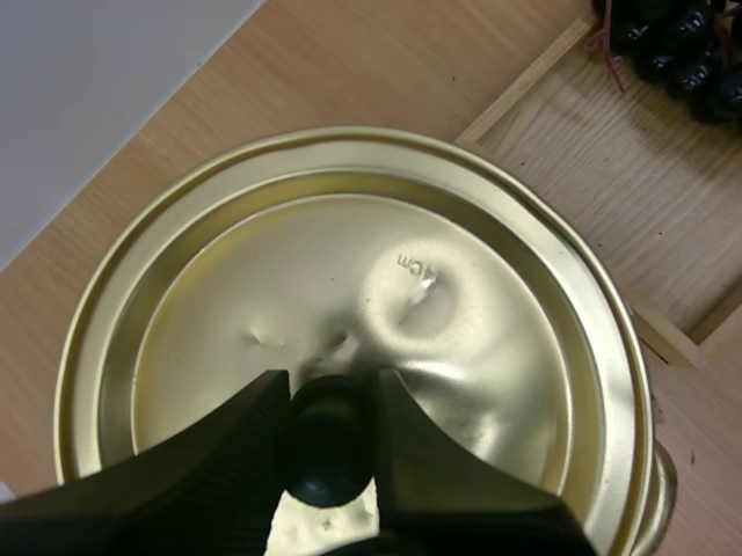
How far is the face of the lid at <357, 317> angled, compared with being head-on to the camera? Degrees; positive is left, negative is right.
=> 6
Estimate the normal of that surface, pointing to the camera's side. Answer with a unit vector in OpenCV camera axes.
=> [-0.07, 0.01, -1.00]
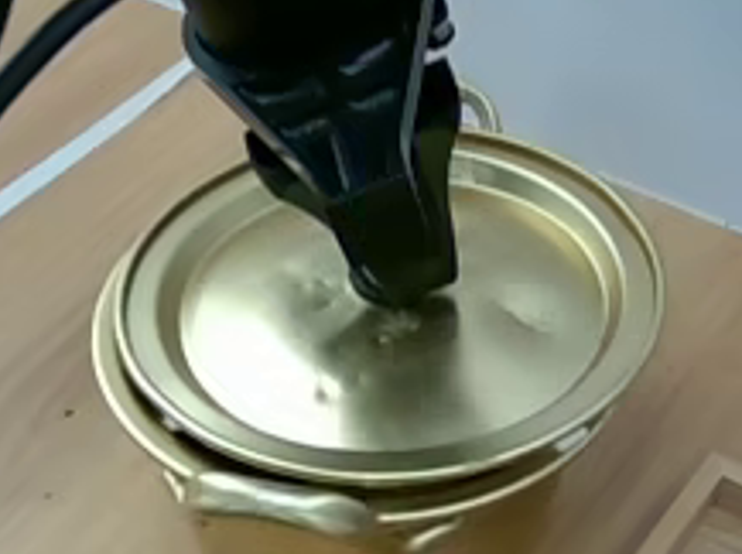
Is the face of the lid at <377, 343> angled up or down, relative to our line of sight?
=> up
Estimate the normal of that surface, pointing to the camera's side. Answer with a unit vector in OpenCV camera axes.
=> [-0.01, -0.80, -0.60]
